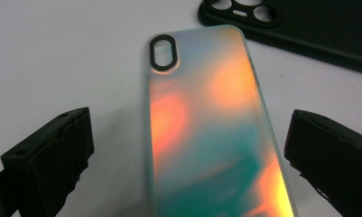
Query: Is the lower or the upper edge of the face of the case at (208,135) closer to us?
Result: Lower
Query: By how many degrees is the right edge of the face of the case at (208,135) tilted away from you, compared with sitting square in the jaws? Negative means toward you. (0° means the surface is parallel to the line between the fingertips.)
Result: -5
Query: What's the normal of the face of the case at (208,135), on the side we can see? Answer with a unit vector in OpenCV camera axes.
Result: (-0.03, -0.39, -0.92)
